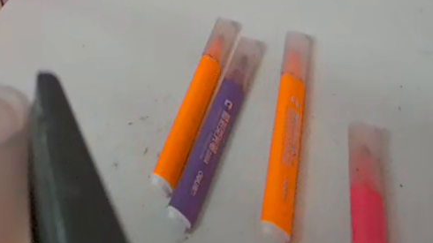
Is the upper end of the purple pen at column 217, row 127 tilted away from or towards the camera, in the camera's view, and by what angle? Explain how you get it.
Ends: upper column 252, row 37; lower column 177, row 225
Axis, lower to upper (right, down, forward): [0.41, -0.78, 0.48]
Result: 29 degrees away
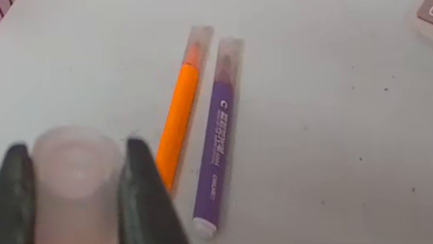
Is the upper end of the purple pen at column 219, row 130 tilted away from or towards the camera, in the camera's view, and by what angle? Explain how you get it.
Ends: upper column 231, row 39; lower column 205, row 231
Axis, lower to upper (right, down, forward): [0.17, -0.84, 0.51]
Result: 31 degrees away
